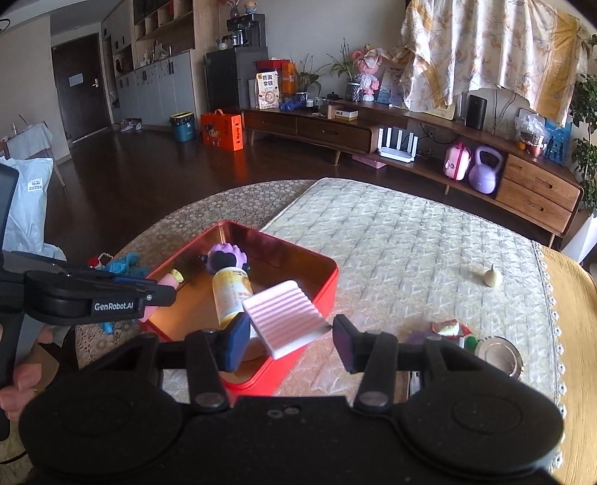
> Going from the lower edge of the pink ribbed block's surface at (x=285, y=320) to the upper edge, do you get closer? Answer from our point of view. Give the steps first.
Normal (right, down, forward): [0.02, -0.77, -0.64]
Result: Nope
